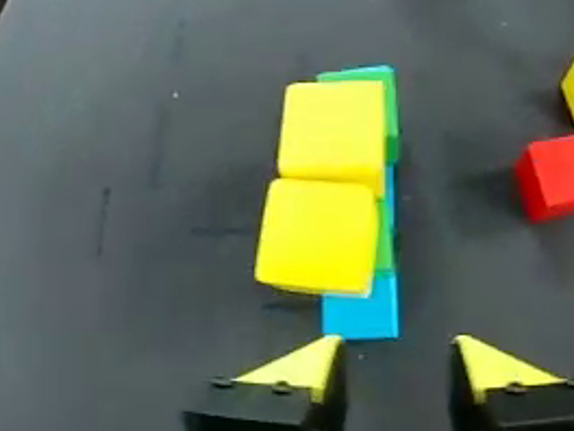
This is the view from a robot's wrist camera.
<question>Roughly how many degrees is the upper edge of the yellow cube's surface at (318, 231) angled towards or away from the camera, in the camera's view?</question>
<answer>Away by 11°.</answer>
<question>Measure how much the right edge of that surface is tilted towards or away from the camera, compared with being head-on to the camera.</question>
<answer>Towards by 10°.</answer>
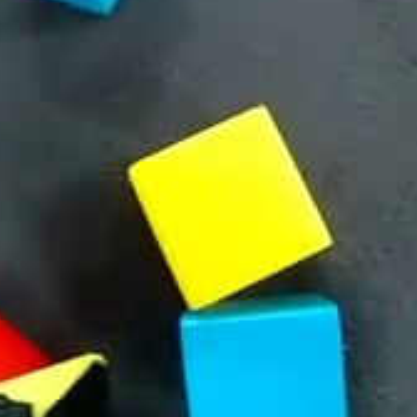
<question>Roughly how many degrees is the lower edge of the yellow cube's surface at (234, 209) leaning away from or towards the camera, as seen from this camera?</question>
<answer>Towards by 3°.</answer>
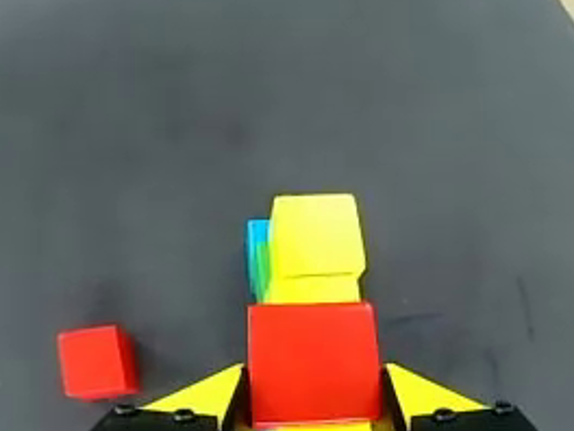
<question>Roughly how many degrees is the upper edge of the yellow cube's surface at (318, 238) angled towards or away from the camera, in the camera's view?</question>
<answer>Away by 23°.</answer>
